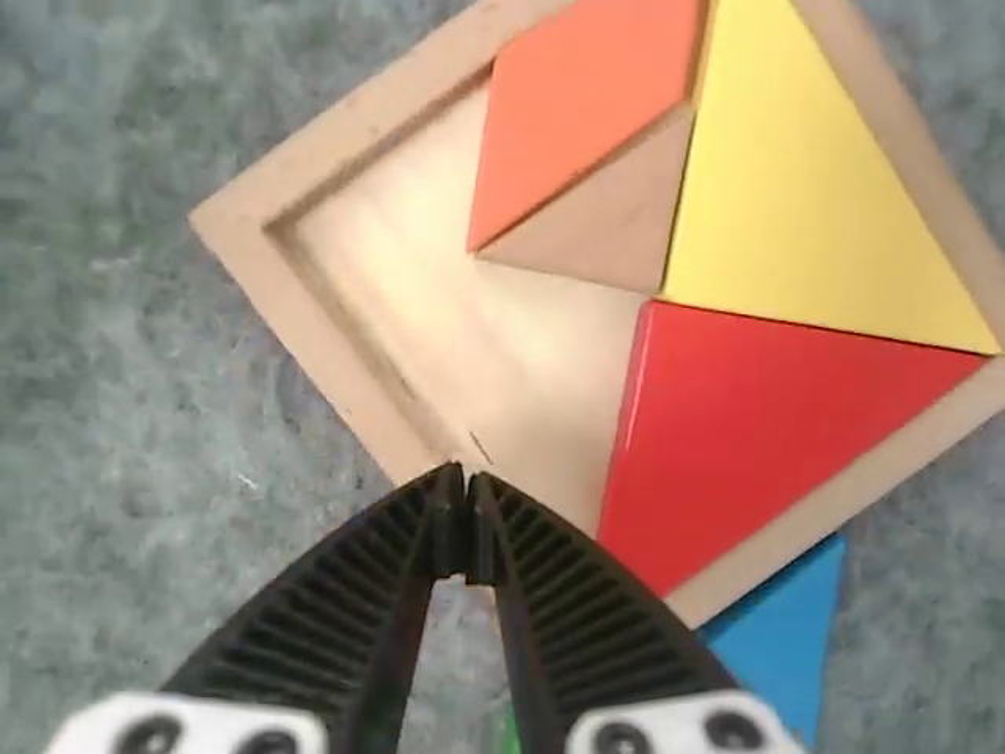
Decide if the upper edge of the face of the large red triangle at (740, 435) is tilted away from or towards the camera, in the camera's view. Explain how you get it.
Normal (right, down, forward): x=0.06, y=0.11, z=-0.99
Result: Towards the camera.
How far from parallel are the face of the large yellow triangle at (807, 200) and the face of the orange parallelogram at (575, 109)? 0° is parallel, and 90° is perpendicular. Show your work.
Normal (right, down, forward): x=0.07, y=0.09, z=-0.99
Other normal: x=0.00, y=0.08, z=-1.00
Result: 4 degrees.
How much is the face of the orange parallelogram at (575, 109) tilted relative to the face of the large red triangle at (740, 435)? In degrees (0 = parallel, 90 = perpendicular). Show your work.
Normal (right, down, forward): x=0.00, y=0.08, z=-1.00
Other normal: x=0.06, y=0.11, z=-0.99
Result: 4 degrees.
